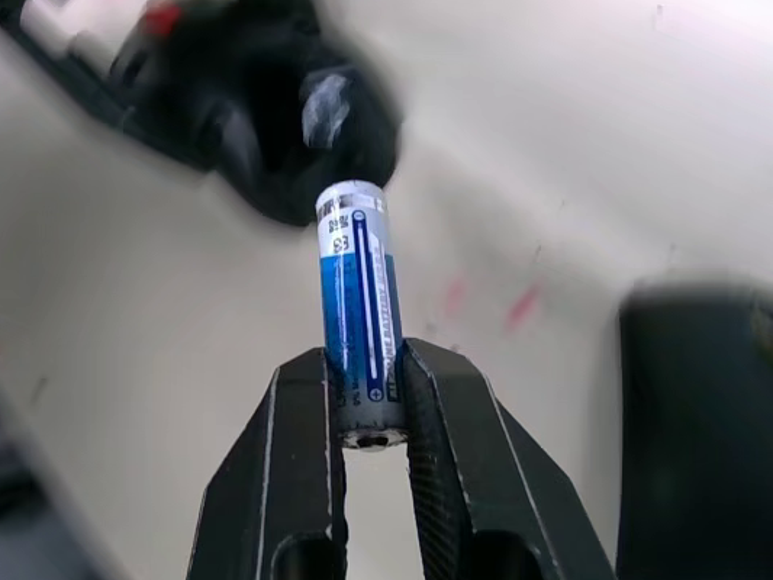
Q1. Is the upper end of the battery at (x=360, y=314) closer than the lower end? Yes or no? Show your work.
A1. Ends: upper (x=346, y=181); lower (x=373, y=445)
Axis, lower to upper (right, down, forward): x=-0.11, y=-0.85, z=0.52
Result: no

